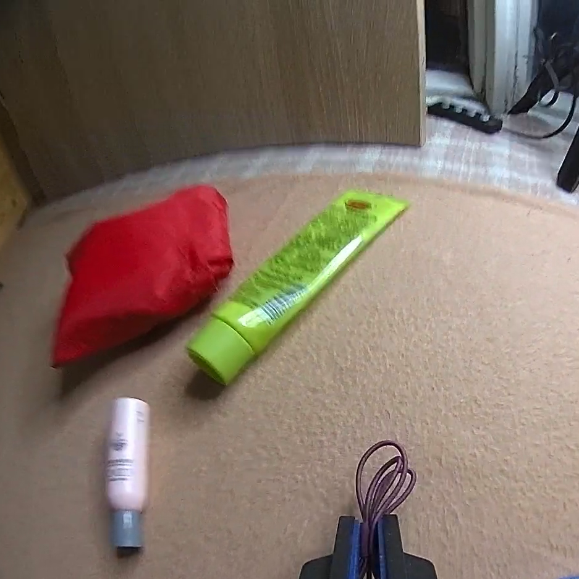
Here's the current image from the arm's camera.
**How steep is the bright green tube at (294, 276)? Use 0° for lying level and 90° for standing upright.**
7 degrees

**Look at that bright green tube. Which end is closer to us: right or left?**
The left end

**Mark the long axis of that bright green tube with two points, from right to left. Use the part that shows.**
(394, 188) and (204, 373)

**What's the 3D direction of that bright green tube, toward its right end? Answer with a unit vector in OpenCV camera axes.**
x=0.61, y=-0.63, z=0.48

